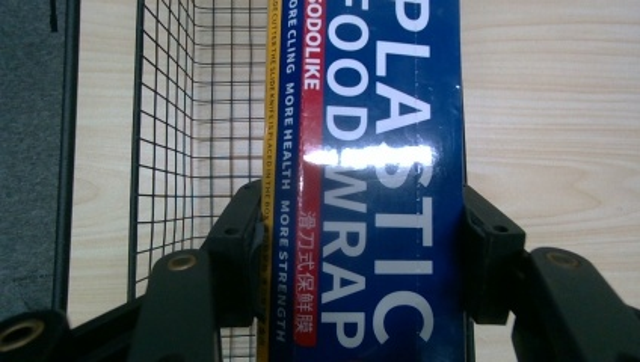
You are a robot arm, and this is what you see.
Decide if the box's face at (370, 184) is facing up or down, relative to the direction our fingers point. up
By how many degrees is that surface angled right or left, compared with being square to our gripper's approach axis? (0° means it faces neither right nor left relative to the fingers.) right by 5°
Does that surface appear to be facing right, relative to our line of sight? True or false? true
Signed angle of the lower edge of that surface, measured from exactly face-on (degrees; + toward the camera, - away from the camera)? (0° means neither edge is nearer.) 6
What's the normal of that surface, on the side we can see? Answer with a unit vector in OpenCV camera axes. (0.07, -0.12, -0.99)
